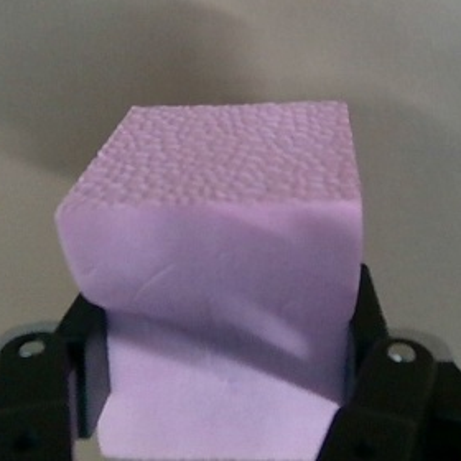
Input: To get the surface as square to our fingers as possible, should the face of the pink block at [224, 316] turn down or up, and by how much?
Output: turn it up by 12 degrees
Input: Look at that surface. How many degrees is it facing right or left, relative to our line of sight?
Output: left by 9 degrees
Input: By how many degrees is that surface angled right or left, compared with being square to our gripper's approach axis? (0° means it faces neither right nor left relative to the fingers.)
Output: left by 3 degrees
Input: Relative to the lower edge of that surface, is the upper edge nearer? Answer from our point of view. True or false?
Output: true
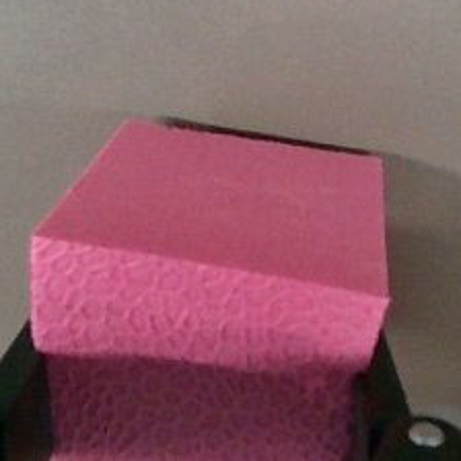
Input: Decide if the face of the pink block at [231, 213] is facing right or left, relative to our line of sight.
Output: right
